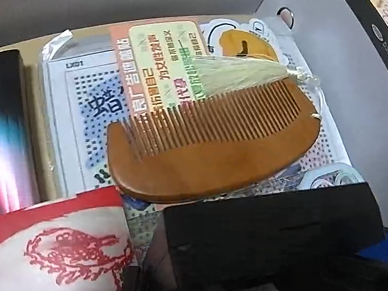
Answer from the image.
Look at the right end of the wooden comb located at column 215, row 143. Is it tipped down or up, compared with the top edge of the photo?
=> Up
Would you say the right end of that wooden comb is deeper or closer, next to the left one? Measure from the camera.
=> Deeper
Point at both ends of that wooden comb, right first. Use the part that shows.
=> column 318, row 111 and column 112, row 178
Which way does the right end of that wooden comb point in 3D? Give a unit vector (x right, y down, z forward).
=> x=0.89, y=-0.29, z=0.34
